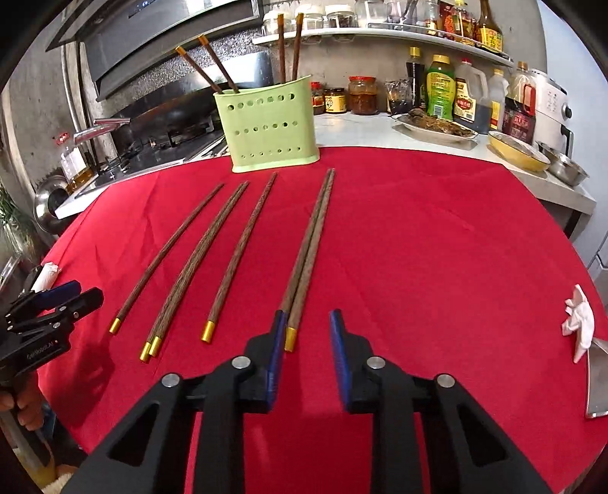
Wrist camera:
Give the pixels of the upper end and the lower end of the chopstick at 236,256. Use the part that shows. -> 275,172 and 205,342
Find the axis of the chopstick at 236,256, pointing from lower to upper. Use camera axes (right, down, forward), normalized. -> (0.11, -0.68, 0.73)
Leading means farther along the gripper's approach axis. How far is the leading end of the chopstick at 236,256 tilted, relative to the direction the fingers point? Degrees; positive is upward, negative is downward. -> 31
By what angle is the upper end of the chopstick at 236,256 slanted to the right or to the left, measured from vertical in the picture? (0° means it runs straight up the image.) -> To the right by 23°.
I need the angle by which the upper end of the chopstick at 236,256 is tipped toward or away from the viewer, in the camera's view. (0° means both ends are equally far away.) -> Away from the viewer by 48°.
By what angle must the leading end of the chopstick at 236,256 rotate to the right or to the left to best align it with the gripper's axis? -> Turn it to the left by 7°.
